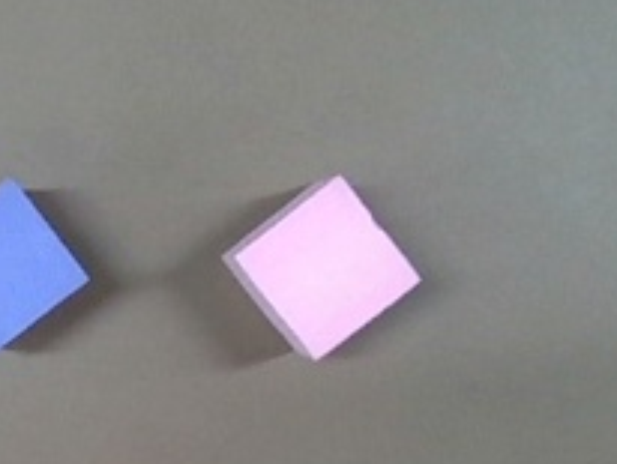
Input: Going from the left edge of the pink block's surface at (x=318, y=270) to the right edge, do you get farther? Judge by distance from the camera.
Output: Yes
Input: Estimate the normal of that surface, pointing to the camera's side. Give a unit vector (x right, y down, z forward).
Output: [0.16, -0.04, -0.99]
